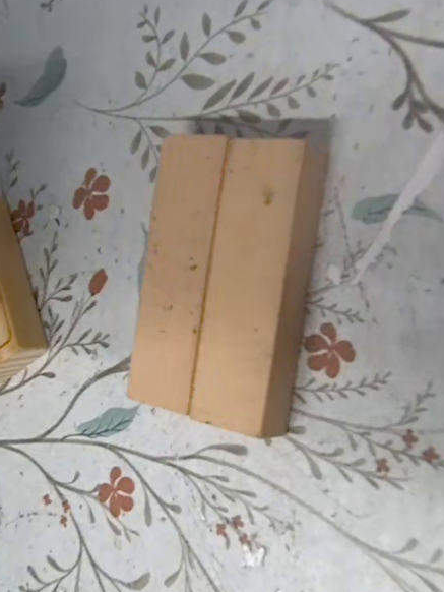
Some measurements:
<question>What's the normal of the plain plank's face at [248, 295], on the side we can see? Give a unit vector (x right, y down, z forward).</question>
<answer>x=-0.56, y=-0.10, z=-0.82</answer>
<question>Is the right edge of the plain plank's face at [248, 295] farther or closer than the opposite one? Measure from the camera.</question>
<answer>closer</answer>
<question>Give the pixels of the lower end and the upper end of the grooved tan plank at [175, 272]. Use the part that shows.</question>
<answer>[159, 410] and [191, 131]</answer>
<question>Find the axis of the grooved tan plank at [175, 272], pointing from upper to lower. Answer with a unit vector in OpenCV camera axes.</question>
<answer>x=-0.13, y=0.99, z=-0.03</answer>
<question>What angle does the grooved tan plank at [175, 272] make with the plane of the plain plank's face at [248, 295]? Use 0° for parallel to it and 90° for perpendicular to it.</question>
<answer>0 deg</answer>
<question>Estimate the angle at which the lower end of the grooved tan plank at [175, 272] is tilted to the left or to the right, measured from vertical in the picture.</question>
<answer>7 deg left</answer>
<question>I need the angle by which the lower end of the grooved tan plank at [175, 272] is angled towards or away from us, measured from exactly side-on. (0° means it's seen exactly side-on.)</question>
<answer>3 deg towards</answer>
